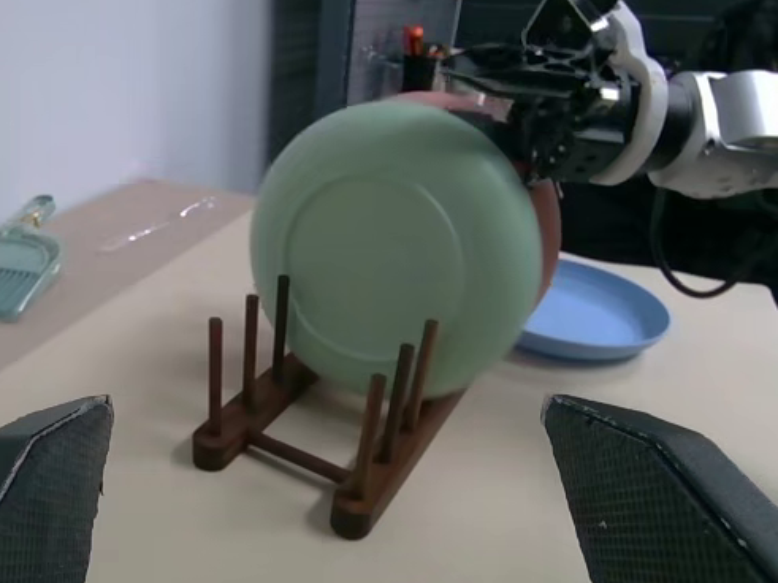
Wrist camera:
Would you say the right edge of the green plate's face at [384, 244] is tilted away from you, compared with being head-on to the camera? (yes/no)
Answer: No.
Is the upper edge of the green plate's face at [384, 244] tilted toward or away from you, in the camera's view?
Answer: Toward.
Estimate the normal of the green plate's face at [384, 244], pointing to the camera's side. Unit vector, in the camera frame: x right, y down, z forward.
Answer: x=-0.37, y=0.33, z=-0.87
